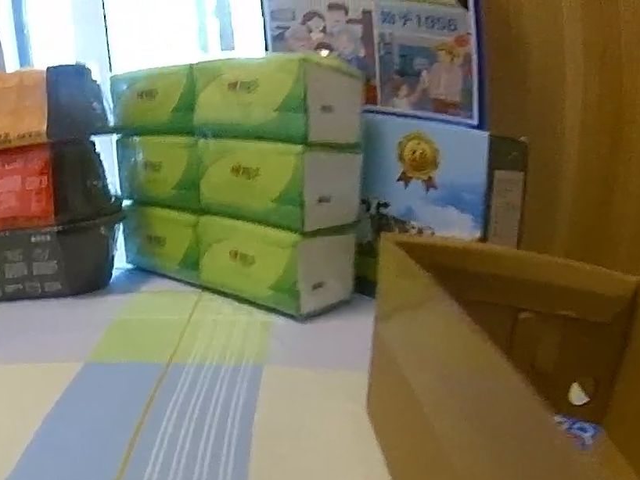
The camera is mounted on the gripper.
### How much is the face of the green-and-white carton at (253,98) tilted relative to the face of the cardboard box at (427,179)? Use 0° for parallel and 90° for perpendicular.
1°

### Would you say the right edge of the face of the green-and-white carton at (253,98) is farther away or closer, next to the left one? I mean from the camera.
closer

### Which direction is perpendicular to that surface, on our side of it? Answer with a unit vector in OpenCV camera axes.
(-0.58, 0.12, -0.81)

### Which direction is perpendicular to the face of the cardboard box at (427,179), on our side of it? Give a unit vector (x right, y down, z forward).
(-0.57, 0.13, -0.81)

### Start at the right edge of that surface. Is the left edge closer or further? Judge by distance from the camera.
further

